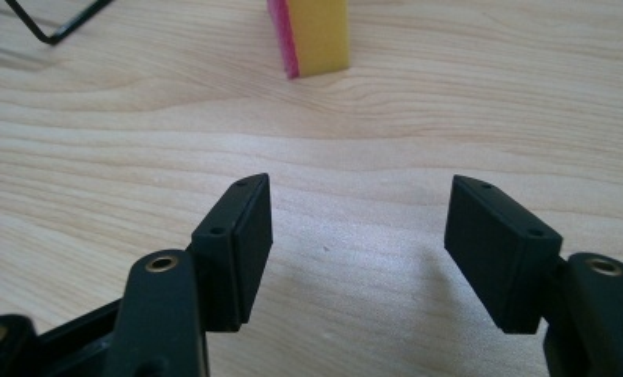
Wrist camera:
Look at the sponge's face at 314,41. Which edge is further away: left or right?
The right edge

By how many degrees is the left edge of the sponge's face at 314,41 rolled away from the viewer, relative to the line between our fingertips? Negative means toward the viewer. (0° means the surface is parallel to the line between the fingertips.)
-12

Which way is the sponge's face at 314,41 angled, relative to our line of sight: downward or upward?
Downward

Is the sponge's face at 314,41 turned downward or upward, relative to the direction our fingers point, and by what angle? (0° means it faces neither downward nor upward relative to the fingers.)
37 degrees downward

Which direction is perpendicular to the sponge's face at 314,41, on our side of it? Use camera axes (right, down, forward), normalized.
(0.18, 0.80, -0.57)

